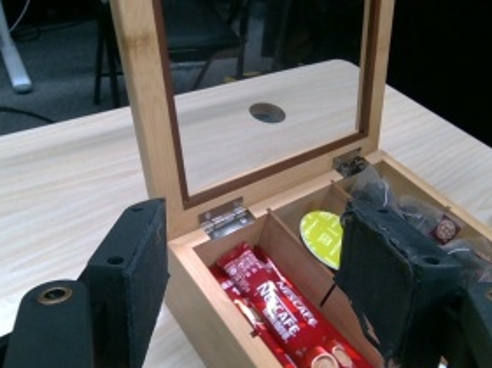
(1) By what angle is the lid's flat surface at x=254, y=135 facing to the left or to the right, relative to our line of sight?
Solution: right by 41 deg
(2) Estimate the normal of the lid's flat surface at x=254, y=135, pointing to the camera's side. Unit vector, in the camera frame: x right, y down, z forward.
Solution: [0.63, 0.17, -0.76]
